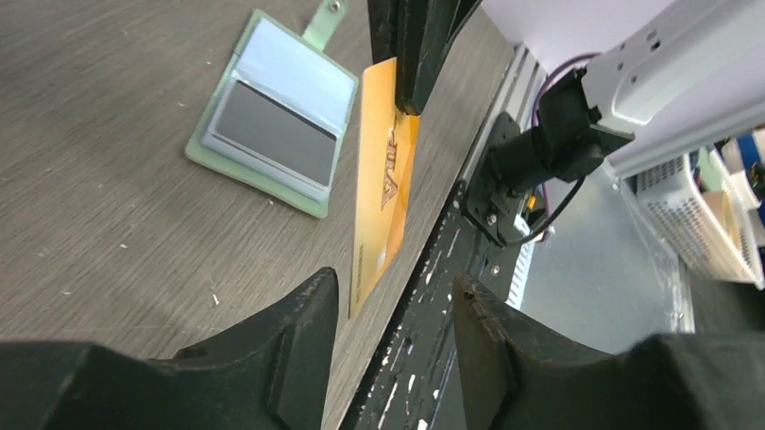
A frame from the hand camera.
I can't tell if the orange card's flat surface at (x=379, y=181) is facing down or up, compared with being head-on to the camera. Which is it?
Down
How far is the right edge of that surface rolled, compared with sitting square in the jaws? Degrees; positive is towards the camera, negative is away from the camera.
-68
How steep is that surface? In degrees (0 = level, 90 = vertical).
46 degrees
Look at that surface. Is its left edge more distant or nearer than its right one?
Nearer
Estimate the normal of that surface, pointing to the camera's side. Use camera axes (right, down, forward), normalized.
(0.91, 0.24, -0.32)
